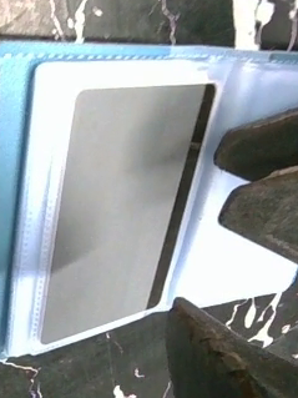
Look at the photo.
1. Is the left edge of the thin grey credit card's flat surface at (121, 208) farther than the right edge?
No
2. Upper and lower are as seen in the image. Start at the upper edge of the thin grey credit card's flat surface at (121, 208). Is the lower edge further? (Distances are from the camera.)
Yes
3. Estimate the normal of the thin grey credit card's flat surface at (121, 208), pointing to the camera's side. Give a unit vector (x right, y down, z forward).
x=0.61, y=0.42, z=-0.67
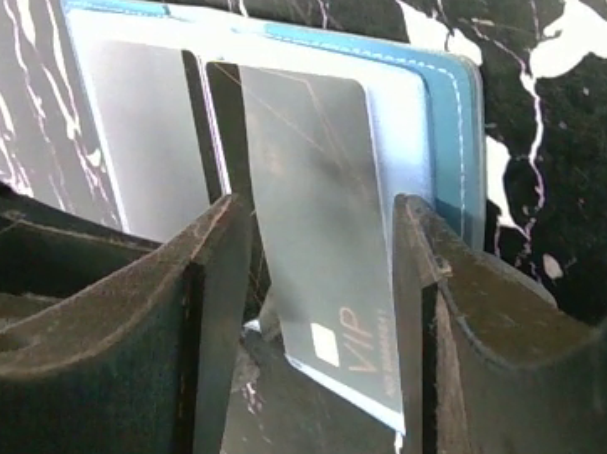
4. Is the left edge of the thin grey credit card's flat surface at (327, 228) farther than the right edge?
Yes
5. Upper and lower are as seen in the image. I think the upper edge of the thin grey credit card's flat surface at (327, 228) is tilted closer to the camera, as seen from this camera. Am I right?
Yes
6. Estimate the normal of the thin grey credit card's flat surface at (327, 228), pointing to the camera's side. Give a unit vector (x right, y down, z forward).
x=-0.71, y=0.44, z=-0.55
